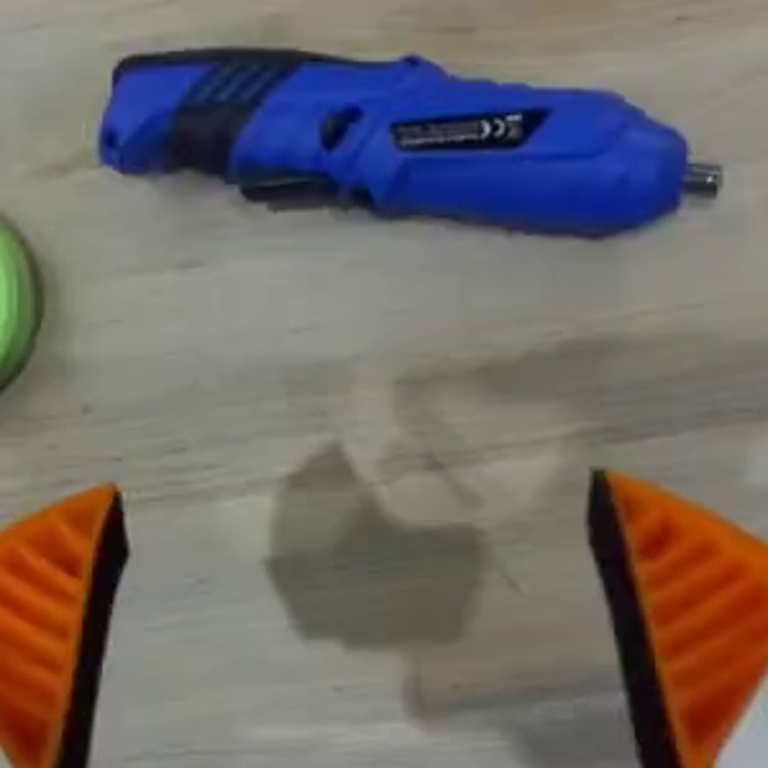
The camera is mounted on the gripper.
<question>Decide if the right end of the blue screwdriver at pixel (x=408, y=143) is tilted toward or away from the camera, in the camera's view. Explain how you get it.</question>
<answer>Ends: right (x=719, y=190); left (x=102, y=95)
Axis, left to right (right, down, forward): (0.96, 0.20, -0.18)
Result: toward</answer>
